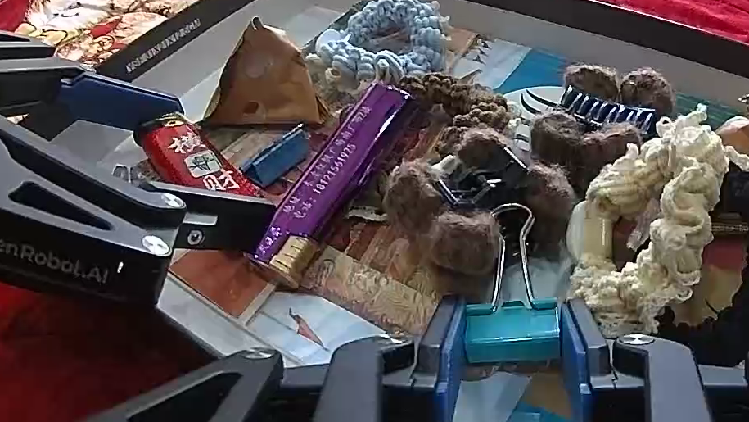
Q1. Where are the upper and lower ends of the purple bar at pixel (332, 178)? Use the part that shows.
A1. (399, 87) and (269, 270)

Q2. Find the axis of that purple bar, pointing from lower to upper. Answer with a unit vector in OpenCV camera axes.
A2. (0.51, -0.77, 0.39)

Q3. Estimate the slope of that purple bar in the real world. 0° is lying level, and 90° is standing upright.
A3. 11°

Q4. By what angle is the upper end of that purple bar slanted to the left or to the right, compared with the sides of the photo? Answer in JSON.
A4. {"direction": "right", "degrees": 35}

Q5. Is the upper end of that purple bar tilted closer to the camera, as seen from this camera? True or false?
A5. false

